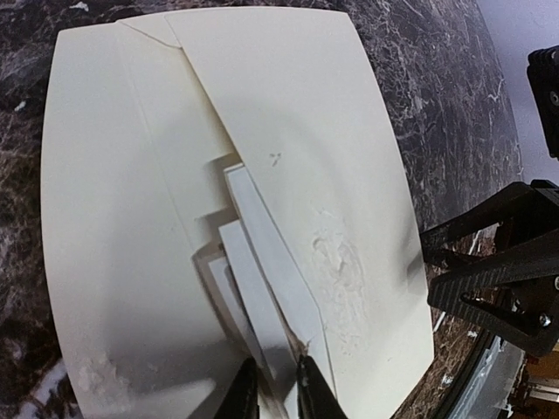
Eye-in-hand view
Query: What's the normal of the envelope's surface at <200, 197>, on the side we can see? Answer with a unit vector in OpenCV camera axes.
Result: [0.58, -0.04, -0.82]
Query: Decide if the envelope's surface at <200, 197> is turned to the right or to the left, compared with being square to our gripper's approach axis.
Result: To the right.
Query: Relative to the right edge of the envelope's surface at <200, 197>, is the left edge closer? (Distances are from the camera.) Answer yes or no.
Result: Yes.
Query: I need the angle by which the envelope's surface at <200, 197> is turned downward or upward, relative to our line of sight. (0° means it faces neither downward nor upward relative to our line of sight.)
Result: Upward by 4 degrees.
